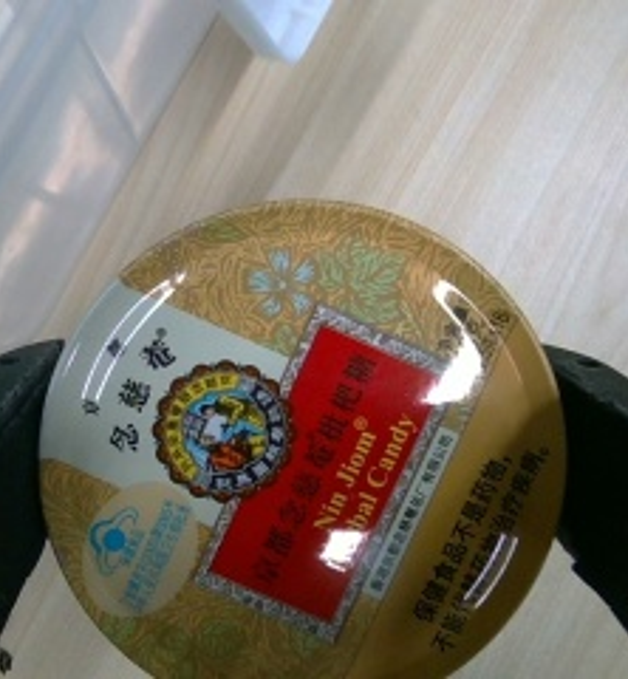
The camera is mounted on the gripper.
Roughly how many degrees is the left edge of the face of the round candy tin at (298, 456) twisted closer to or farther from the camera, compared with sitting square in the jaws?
farther from the camera by 2°
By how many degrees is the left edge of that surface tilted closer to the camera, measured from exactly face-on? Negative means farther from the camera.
4
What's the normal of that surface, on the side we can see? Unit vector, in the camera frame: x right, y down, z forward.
(0.09, 0.04, -0.99)
